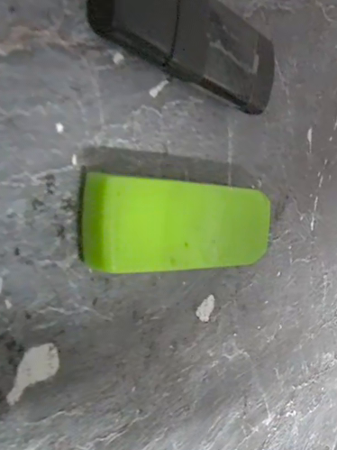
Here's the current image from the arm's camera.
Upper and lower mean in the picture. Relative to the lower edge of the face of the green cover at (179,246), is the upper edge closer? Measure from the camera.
Yep
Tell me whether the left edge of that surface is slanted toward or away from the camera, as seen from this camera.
Toward the camera
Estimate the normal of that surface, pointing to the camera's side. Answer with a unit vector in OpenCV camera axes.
x=0.74, y=0.12, z=-0.67
